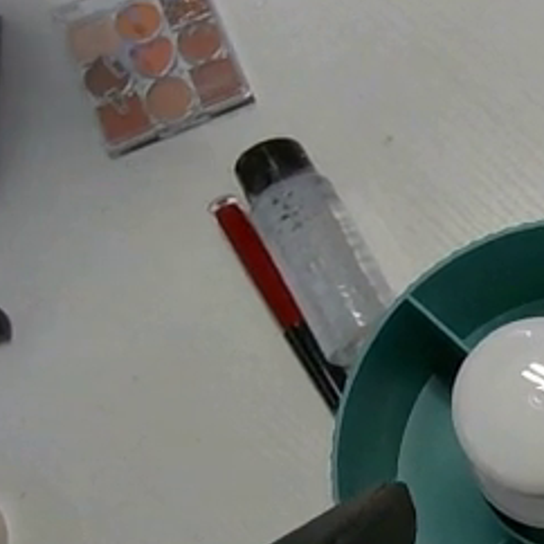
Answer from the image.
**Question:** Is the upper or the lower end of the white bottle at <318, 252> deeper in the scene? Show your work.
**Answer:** Ends: upper <261, 142>; lower <371, 355>
Axis, lower to upper (right, down, forward): x=-0.38, y=-0.83, z=0.42
Result: The upper end.

